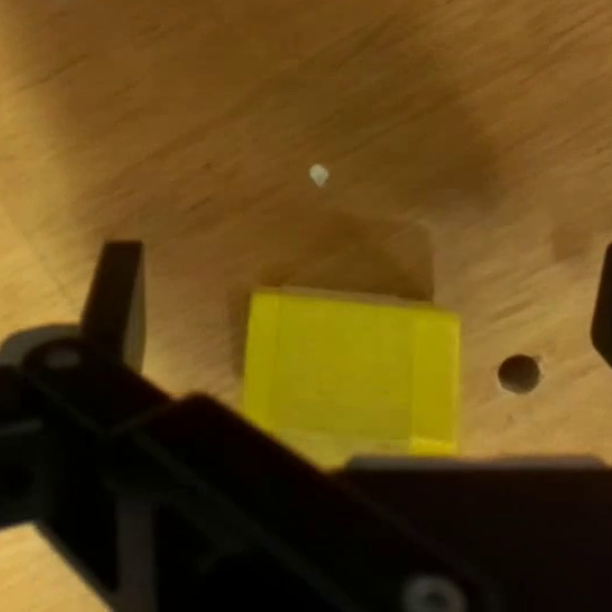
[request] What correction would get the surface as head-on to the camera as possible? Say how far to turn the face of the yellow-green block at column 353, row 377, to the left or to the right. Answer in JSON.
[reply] {"turn": "left", "degrees": 7}
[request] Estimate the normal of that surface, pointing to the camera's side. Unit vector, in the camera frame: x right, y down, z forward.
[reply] x=0.07, y=-0.20, z=-0.98
